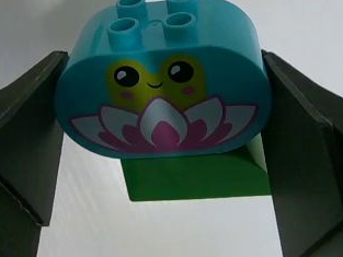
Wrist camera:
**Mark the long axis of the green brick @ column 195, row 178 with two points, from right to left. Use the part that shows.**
column 268, row 173 and column 122, row 183

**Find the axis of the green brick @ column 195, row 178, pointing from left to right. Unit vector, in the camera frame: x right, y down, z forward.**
(0.99, -0.08, -0.15)

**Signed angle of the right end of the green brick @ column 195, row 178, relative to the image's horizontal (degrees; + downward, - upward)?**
-4

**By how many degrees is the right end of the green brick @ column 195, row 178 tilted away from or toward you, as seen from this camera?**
toward by 6°

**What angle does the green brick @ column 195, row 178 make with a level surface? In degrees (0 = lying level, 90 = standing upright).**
25°

